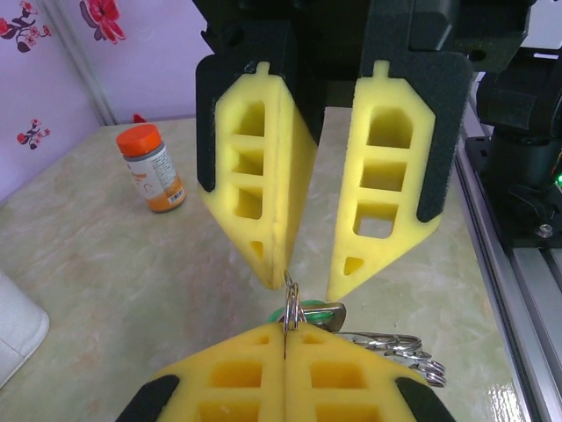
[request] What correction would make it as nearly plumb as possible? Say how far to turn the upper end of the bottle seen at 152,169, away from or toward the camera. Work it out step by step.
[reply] Ends: upper 133,126; lower 171,209
Axis, lower to upper (right, down, forward): (-0.17, -0.79, -0.59)
Up: (-0.17, -0.77, -0.61)
Result: Turn it toward the camera by 1 degree.
